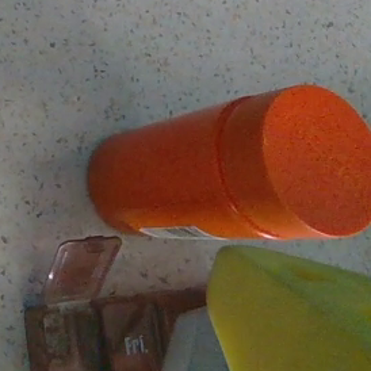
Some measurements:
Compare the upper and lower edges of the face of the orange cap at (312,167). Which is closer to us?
lower
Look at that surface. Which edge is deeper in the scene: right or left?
right
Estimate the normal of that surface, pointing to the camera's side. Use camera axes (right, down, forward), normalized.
[0.62, -0.09, -0.78]
